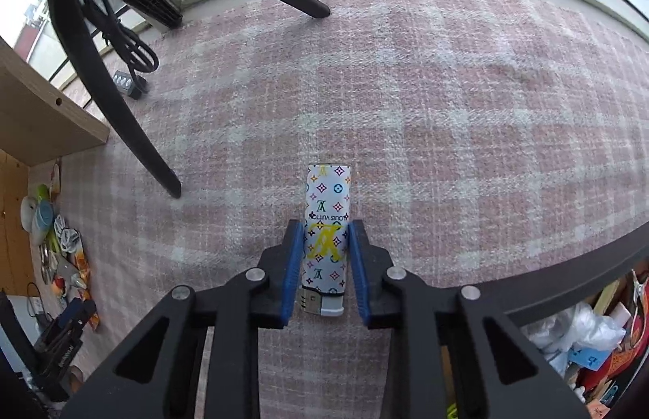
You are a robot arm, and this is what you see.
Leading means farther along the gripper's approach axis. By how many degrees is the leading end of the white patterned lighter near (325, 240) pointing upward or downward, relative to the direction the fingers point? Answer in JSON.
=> {"direction": "up", "degrees": 62}
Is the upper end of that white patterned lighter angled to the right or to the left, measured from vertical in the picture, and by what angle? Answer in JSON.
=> {"direction": "right", "degrees": 2}
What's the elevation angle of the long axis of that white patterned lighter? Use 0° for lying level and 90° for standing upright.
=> 4 deg
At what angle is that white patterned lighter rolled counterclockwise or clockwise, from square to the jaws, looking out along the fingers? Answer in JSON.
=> {"direction": "CW", "degrees": 2}
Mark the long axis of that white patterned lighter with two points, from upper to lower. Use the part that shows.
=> (328, 163) and (322, 317)
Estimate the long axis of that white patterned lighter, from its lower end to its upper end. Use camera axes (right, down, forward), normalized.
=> x=0.04, y=-1.00, z=0.04
